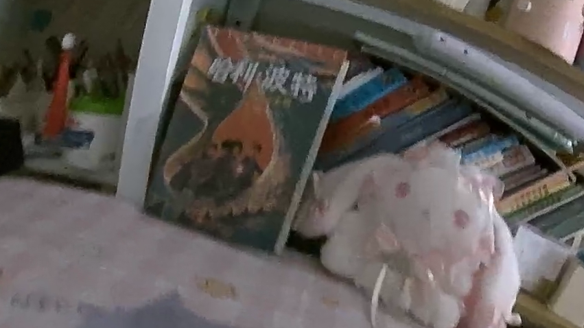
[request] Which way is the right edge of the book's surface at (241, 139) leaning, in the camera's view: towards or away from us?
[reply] Towards.
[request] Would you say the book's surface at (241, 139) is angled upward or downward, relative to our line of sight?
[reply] Up.
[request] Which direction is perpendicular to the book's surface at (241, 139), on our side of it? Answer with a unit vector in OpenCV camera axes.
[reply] x=-0.30, y=-0.17, z=-0.94
